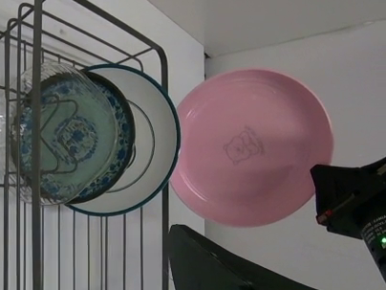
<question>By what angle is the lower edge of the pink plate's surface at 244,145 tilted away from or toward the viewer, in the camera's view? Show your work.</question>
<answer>Normal (right, down, forward): (0.07, 0.08, -0.99)
Result: 5° away from the viewer.</answer>
